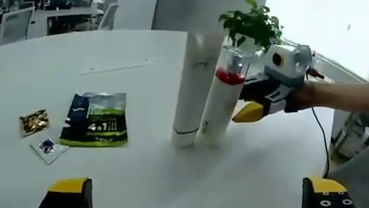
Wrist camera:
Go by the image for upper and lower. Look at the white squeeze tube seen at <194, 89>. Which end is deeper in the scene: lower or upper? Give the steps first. Ends: lower <181, 147>; upper <207, 31>
Axis, upper to lower (right, down, forward): [-0.17, 0.86, 0.49]
Result: The lower end.
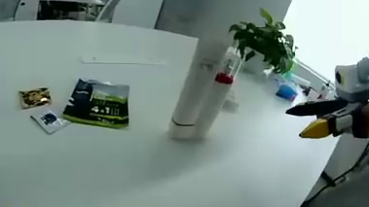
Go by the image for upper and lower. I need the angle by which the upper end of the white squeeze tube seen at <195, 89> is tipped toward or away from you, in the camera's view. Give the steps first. Ends: upper <214, 39>; lower <176, 139>
Axis, lower to upper (right, down, forward): [0.32, -0.85, -0.41]
Result: Toward me by 21°.
